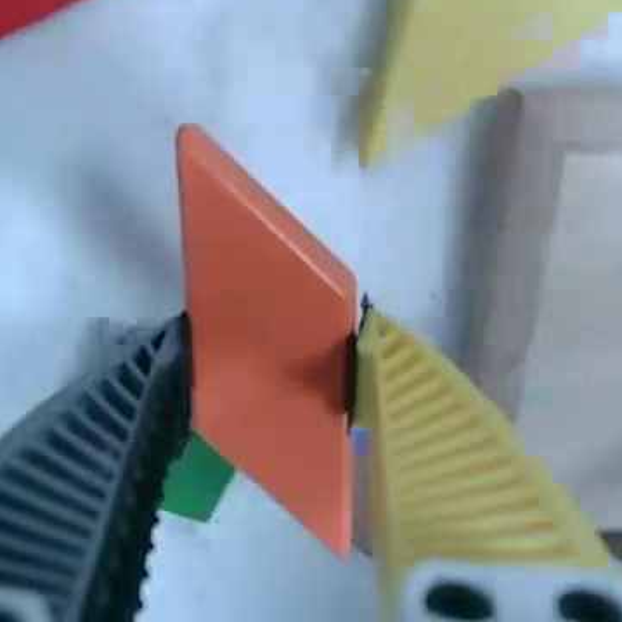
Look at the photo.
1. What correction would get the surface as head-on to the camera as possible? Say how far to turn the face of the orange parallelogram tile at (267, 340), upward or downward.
turn it 33° up
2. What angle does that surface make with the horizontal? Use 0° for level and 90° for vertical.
11°
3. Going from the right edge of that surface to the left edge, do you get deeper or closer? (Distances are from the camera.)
deeper
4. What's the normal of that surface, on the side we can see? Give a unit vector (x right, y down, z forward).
[-0.11, 0.51, -0.85]
